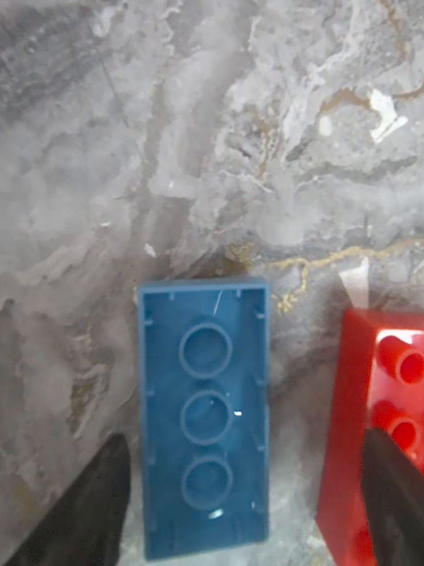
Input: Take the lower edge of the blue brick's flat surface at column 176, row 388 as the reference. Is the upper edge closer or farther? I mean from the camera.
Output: closer
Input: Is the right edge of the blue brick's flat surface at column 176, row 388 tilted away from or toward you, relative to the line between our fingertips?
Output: away from me
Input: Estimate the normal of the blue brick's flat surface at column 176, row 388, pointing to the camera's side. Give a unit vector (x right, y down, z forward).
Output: (0.13, 0.20, -0.97)
